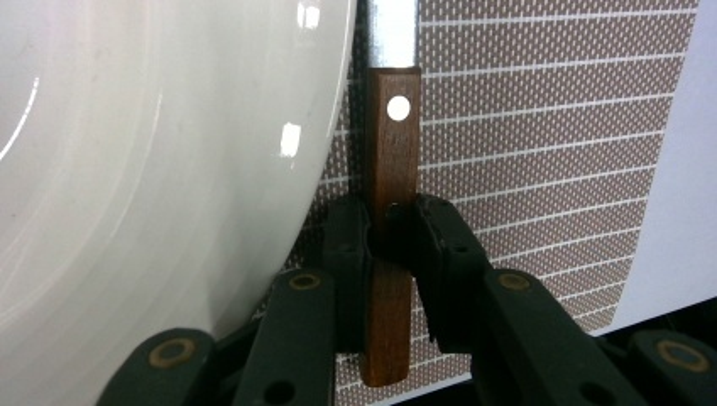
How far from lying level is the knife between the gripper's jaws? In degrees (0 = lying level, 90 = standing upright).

4°

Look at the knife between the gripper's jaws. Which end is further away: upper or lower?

lower

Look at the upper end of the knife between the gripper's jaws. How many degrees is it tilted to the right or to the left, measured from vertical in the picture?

1° right

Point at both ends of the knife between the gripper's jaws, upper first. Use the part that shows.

(394, 0) and (385, 387)

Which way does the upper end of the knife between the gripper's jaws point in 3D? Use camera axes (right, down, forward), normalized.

x=0.00, y=-0.96, z=-0.29

